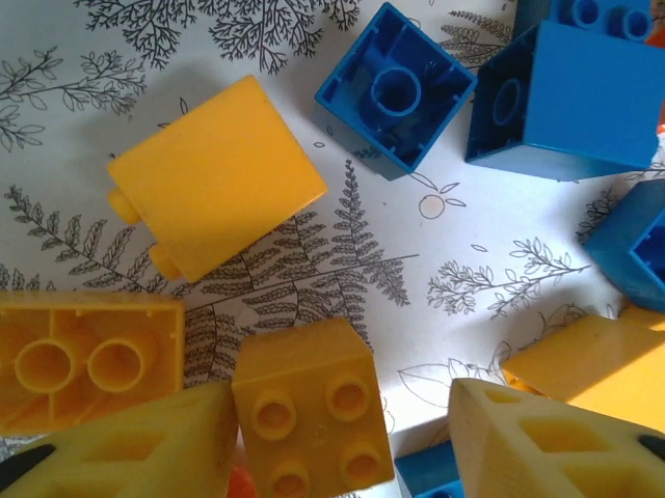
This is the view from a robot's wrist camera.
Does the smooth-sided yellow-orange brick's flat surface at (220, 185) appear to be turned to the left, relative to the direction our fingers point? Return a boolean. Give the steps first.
Normal (right, down, forward): (0.13, 0.05, -0.99)
Fingers: (0.01, -0.43, 0.90)
Result: false

